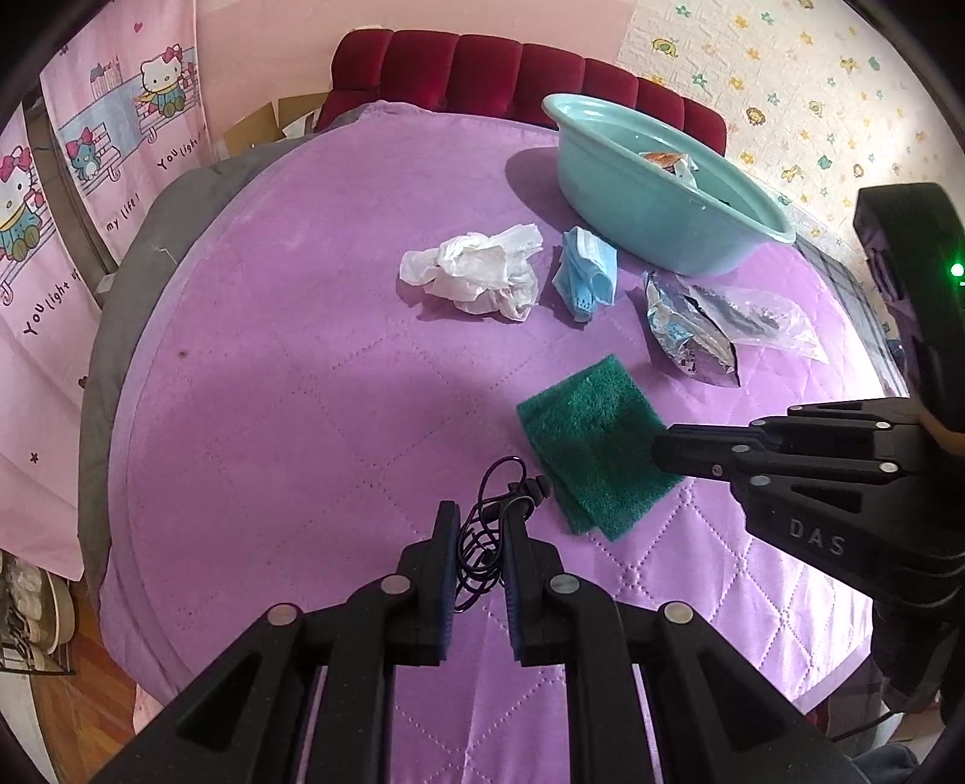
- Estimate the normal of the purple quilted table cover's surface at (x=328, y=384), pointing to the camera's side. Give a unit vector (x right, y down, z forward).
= x=0.20, y=-0.50, z=-0.85
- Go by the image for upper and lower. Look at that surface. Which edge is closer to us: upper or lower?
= the lower edge
